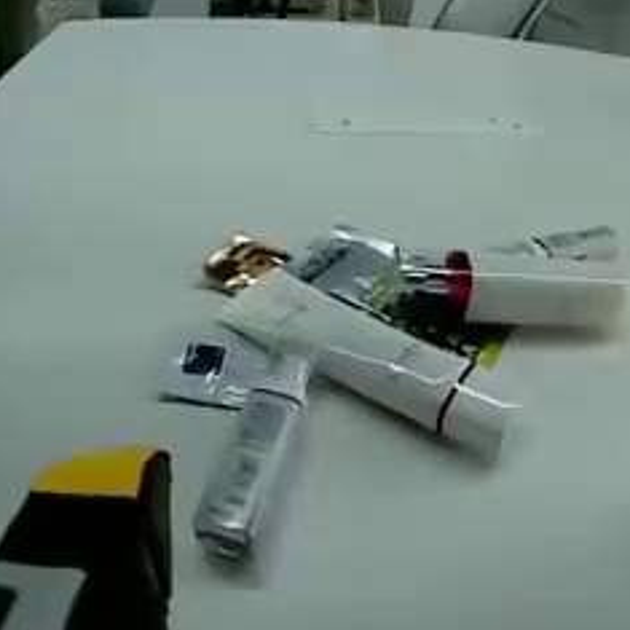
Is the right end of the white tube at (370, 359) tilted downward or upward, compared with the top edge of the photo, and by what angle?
29 degrees down
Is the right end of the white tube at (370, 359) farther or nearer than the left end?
Nearer
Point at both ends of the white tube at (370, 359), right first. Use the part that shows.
(507, 429) and (238, 281)
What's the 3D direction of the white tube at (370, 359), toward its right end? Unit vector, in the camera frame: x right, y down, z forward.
[0.73, 0.41, -0.55]
